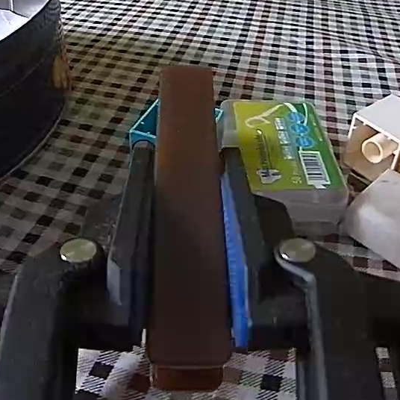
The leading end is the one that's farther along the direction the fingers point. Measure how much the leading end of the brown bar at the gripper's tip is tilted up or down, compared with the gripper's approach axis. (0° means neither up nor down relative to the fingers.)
Up by 19 deg
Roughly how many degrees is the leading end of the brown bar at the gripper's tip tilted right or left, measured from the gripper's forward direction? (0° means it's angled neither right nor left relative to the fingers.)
Left by 1 deg
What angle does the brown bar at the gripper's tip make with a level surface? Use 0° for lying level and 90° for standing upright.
9 deg
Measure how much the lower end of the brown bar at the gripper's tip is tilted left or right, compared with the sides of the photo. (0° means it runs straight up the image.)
Right by 2 deg
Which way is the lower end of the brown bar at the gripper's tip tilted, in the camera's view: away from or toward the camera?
Toward
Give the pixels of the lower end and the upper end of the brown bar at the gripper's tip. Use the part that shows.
(192, 390) and (183, 65)
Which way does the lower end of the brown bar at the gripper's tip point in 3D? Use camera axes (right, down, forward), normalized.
(0.04, 0.81, -0.59)
